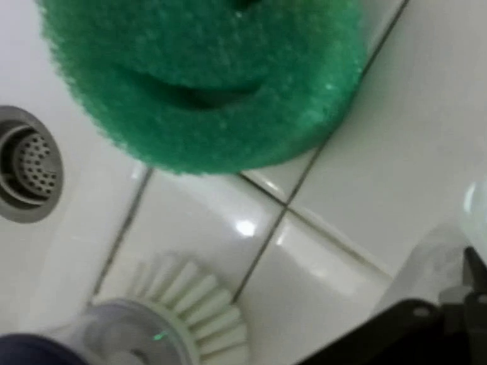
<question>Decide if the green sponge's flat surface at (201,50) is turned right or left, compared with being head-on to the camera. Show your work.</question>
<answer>Normal (right, down, forward): x=-0.42, y=0.13, z=-0.90
Result: left</answer>
